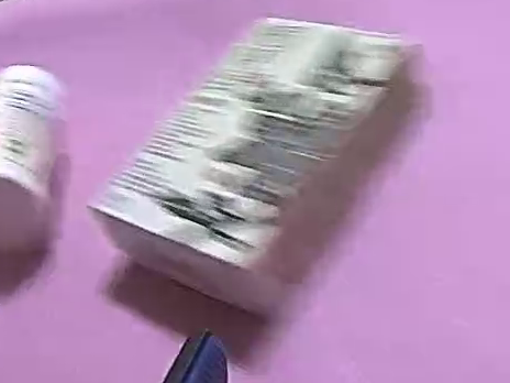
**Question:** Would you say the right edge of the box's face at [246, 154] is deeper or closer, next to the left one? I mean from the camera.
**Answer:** Closer.

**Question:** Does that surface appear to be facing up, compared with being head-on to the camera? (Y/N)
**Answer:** Y

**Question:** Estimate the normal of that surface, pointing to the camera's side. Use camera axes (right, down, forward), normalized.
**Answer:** x=-0.28, y=-0.66, z=-0.69

